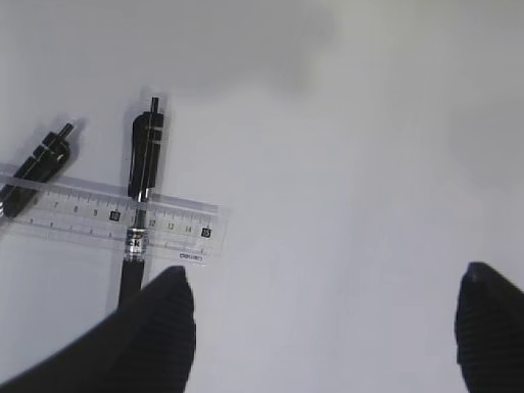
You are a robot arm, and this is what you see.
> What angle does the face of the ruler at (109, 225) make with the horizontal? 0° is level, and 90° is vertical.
15°
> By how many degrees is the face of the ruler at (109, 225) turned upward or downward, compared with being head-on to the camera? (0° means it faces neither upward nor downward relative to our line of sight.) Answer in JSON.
{"direction": "down", "degrees": 23}
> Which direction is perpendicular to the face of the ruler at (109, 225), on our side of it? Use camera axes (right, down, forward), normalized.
(0.02, 0.33, -0.94)
